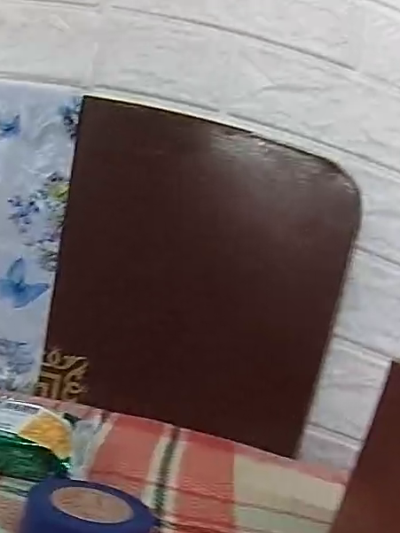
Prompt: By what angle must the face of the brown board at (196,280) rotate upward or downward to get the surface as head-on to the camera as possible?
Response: turn it 1° down

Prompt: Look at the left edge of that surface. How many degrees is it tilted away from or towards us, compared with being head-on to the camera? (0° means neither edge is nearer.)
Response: 3° towards

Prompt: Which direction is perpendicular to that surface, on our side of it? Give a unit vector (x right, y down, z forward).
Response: x=0.06, y=-0.03, z=-1.00

